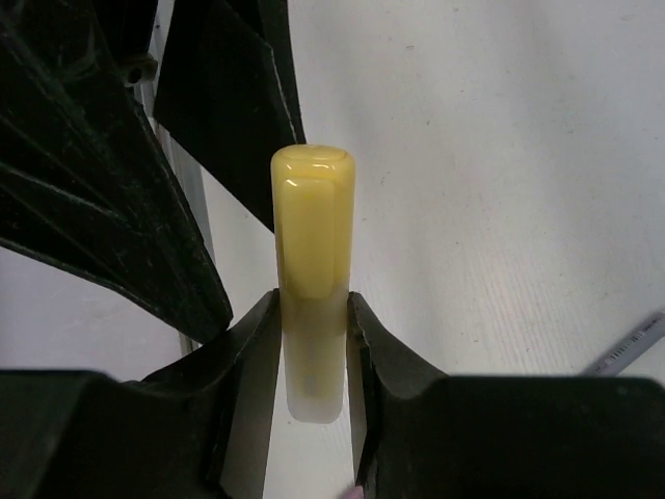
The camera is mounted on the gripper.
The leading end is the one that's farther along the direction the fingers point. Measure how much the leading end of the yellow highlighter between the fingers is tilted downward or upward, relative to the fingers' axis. up by 73°
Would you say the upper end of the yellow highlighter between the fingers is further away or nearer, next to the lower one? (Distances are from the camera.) nearer
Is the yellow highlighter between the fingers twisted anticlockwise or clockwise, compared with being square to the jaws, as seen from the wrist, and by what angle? 0°
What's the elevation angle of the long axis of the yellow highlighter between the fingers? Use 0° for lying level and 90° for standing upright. 39°
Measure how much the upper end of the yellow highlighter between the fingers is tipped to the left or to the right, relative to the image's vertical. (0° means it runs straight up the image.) left by 1°
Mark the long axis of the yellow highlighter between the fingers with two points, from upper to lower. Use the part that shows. [311, 145] and [316, 423]
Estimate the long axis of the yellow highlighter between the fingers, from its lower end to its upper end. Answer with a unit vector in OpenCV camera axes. x=0.01, y=-0.84, z=-0.55
